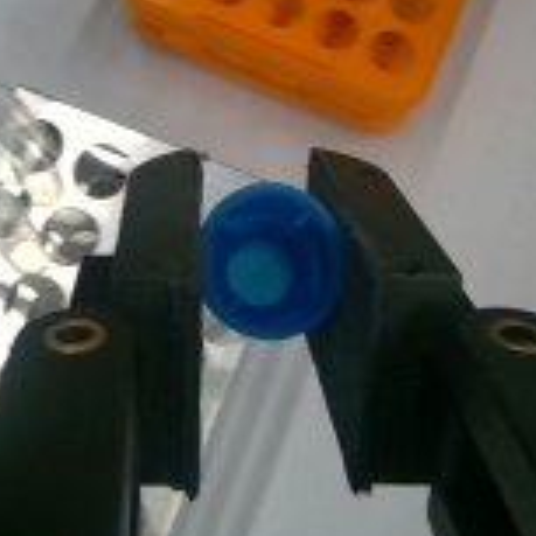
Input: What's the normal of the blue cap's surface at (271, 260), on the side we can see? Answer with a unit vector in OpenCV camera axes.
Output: (0.01, 0.25, -0.97)
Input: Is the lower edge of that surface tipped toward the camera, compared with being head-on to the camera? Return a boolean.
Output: False
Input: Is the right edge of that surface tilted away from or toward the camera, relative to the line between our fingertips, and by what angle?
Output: 5 deg toward
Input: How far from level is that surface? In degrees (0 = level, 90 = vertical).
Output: 26 deg
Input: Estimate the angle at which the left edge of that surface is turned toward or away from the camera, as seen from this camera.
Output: 1 deg toward
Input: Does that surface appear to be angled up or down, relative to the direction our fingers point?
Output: Up
